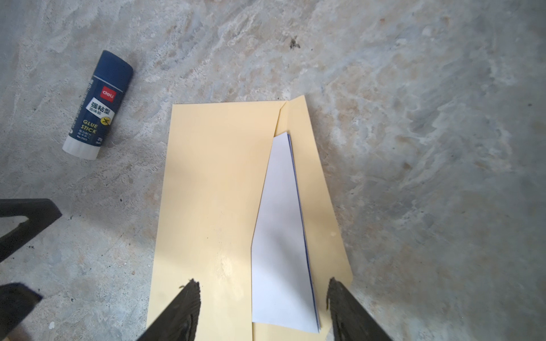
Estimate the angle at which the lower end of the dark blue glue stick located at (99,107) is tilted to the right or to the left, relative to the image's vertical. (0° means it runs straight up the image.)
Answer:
to the left by 23°
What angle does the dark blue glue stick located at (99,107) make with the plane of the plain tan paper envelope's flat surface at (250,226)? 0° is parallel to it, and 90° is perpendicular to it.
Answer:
1°
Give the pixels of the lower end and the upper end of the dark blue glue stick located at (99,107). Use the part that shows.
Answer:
(78,156) and (120,58)
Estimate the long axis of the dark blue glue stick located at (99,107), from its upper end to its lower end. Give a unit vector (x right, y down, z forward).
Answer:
x=-0.44, y=0.89, z=-0.05
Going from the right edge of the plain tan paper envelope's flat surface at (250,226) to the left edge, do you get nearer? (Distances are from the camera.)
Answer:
nope
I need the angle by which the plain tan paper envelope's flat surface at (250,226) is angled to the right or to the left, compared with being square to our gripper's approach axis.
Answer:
to the left by 18°
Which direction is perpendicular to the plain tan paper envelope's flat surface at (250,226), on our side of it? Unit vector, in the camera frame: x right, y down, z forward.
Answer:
x=-0.21, y=-0.15, z=-0.97
